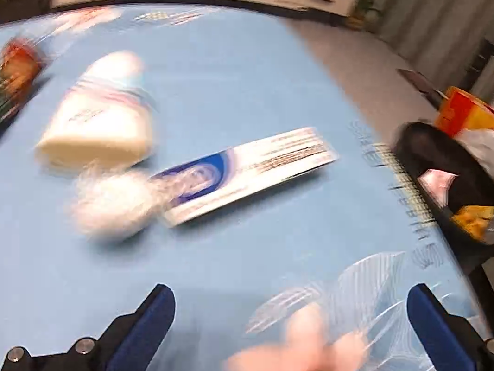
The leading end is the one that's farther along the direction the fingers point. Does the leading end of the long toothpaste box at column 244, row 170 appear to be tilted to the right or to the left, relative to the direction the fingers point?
Right.
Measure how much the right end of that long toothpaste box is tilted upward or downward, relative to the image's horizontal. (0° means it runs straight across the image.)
Up by 22°.
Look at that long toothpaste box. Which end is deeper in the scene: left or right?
Right.
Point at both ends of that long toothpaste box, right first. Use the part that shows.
column 330, row 138 and column 160, row 206
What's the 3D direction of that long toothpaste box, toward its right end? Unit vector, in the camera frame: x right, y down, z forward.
x=0.80, y=-0.35, z=0.48
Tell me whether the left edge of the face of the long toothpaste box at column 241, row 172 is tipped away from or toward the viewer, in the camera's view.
Toward.
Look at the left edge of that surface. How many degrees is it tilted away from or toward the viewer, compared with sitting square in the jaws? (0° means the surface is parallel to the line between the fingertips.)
Toward by 18°.
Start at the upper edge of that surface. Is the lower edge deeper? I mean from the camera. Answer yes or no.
No.
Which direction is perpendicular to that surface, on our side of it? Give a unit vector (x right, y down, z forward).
x=0.21, y=-0.59, z=-0.78
